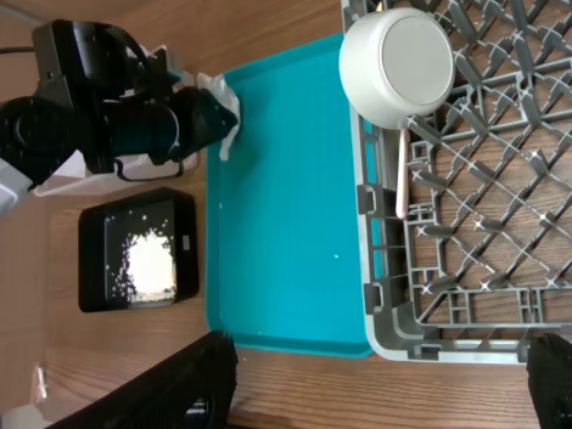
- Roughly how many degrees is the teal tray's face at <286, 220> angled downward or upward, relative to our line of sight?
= up by 4°
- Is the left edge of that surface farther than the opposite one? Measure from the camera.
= yes
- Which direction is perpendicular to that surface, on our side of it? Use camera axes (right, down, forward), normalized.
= (-0.66, -0.06, -0.75)
